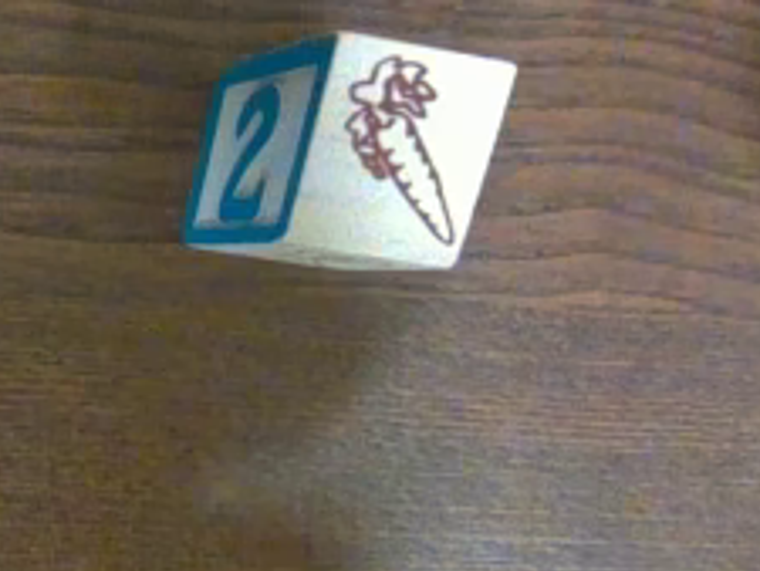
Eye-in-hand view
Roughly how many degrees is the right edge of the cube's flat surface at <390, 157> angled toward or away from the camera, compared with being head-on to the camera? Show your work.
Normal (right, down, forward): [0.60, 0.10, -0.79]
Result: Away by 37 deg
